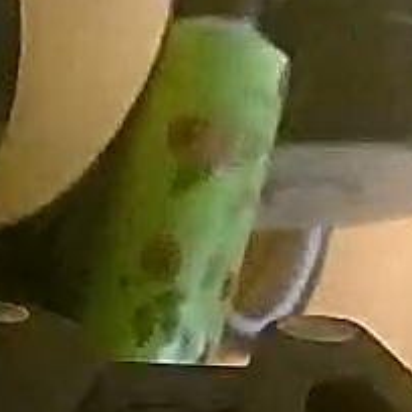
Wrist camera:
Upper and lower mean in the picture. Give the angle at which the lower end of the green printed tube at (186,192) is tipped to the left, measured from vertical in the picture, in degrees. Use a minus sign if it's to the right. 14
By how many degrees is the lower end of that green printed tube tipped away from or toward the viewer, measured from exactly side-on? toward by 7°
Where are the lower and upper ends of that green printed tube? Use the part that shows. (138,364) and (226,18)
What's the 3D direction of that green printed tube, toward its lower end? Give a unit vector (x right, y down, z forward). [-0.24, 0.97, -0.11]
